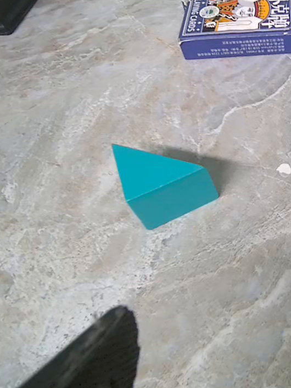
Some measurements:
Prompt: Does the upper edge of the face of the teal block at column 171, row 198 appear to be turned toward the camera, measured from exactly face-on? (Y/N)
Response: Y

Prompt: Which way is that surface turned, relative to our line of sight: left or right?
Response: Right

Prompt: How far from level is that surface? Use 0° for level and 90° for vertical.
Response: 87°

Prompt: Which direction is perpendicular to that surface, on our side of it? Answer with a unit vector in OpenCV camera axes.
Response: [0.25, 0.75, -0.62]

